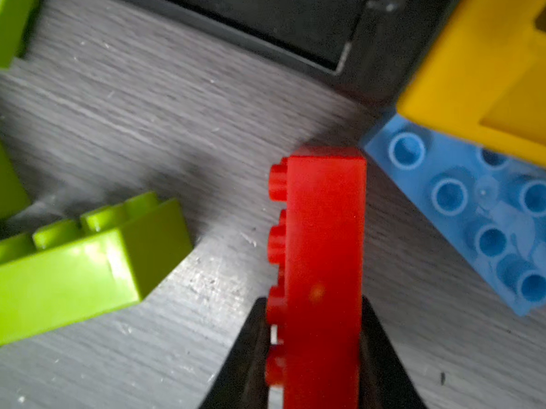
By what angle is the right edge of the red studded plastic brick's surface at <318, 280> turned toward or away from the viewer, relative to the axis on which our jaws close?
Toward by 1°.
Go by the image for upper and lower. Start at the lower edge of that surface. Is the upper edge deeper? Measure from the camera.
No.
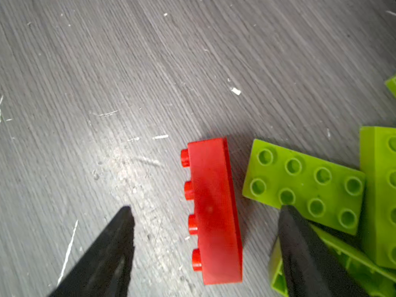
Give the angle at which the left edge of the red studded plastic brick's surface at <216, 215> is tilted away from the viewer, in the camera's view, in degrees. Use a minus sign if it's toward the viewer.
6
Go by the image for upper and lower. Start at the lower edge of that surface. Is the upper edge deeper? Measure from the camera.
No.
